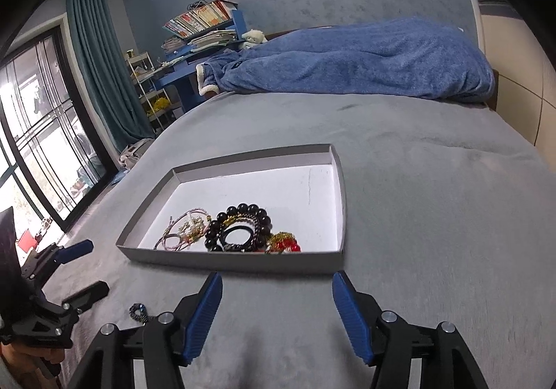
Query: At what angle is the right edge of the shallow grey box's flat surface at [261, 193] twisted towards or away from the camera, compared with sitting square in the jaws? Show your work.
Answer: Normal (right, down, forward): (-0.21, -0.77, -0.61)
Line between the fingertips: (1.00, 0.00, 0.01)
Result: 13° towards
